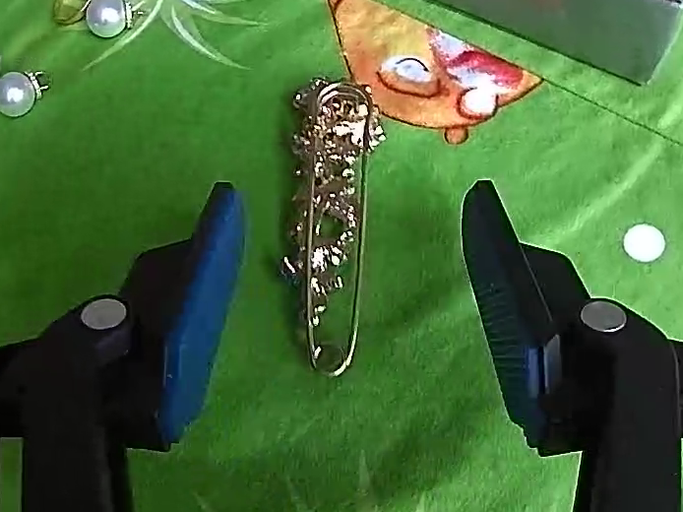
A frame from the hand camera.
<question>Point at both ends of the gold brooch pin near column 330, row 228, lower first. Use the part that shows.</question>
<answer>column 319, row 375 and column 341, row 79</answer>
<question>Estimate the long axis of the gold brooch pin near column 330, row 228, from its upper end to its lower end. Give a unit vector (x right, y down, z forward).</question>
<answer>[-0.06, 0.97, -0.24]</answer>
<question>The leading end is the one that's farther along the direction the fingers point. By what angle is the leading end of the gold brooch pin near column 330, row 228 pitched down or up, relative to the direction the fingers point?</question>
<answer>Up by 42°</answer>
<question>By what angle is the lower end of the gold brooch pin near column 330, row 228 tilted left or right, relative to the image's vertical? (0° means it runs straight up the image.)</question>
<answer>Left by 4°</answer>
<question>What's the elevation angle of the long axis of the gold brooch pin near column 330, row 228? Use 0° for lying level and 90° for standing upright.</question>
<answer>7°</answer>
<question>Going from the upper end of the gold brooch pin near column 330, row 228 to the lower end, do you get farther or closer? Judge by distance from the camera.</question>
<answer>Closer</answer>
